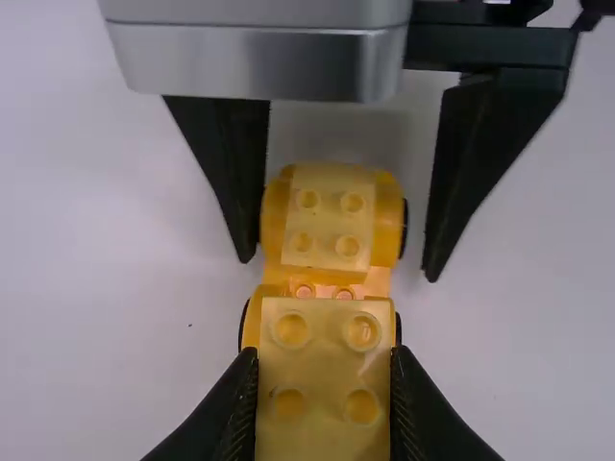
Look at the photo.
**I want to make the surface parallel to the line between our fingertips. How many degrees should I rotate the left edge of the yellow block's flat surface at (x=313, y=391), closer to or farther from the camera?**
turn it 2° closer to the camera

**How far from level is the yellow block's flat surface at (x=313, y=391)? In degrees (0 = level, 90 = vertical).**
2°

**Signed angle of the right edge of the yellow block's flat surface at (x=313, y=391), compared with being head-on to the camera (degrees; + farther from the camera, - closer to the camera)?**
-2

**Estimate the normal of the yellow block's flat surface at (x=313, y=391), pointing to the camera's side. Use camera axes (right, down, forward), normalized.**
[-0.05, -0.26, -0.97]

